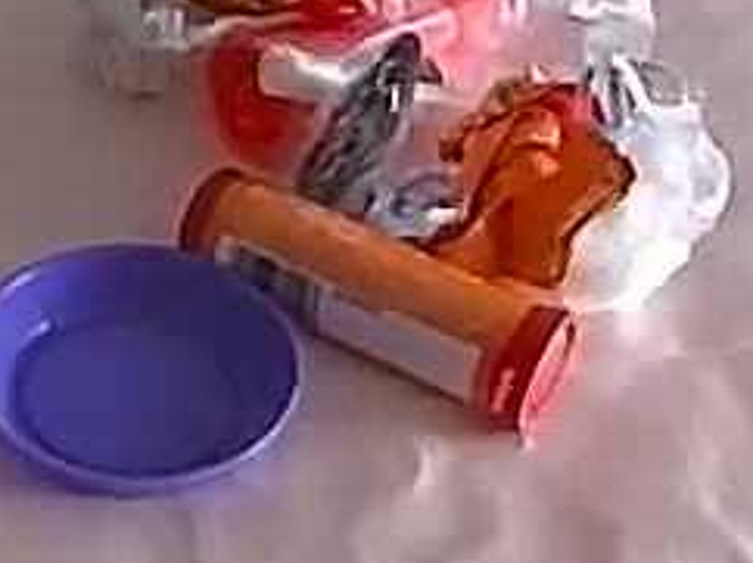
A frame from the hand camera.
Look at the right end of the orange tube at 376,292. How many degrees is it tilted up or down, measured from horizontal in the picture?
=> 28 degrees down.
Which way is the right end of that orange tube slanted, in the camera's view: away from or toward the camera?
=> Toward.
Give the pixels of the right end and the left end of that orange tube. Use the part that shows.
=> 557,386 and 194,197
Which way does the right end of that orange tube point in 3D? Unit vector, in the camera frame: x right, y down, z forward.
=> x=0.85, y=0.45, z=-0.27
